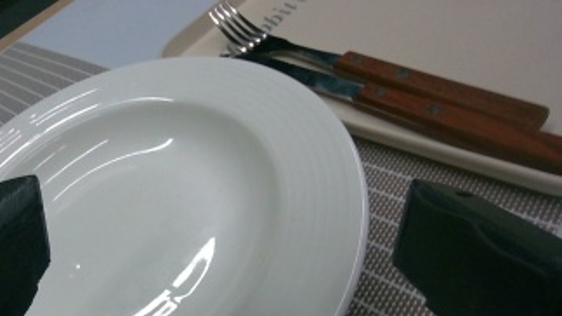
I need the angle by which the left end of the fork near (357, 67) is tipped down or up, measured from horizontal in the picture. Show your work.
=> Ends: left (205, 26); right (547, 117)
Result: 15° up.
